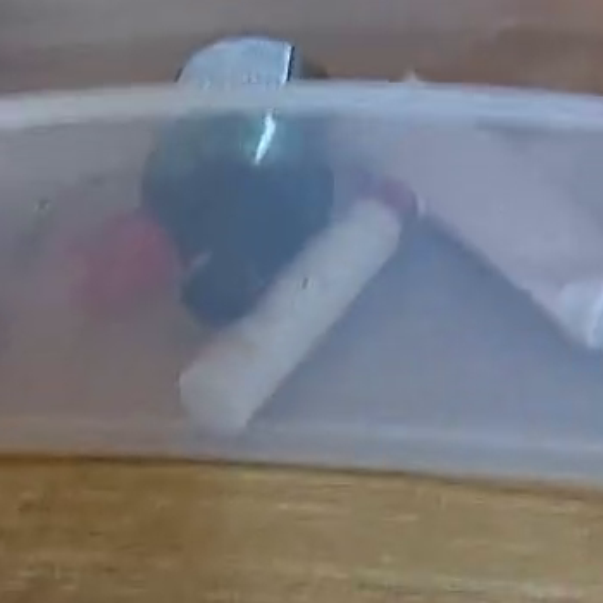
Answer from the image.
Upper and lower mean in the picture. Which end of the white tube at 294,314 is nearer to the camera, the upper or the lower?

upper

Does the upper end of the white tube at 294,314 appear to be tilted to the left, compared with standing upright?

nope

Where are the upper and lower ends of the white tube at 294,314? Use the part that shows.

394,208 and 195,422

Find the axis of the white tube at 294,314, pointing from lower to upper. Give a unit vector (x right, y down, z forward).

x=0.56, y=-0.62, z=-0.56

